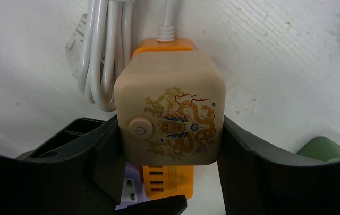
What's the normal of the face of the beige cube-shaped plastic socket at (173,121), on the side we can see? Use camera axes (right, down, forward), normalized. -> [0.00, 0.41, -0.91]
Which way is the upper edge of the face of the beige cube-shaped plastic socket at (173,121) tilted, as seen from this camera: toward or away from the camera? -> toward the camera
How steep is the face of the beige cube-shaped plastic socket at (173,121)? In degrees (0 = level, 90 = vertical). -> 9°
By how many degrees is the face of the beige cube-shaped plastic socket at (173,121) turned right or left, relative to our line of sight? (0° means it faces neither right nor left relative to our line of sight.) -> 1° right
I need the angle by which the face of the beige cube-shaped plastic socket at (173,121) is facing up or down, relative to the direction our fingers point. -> 31° up
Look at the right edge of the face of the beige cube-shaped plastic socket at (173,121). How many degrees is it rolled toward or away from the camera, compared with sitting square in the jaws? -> 1° away from the camera
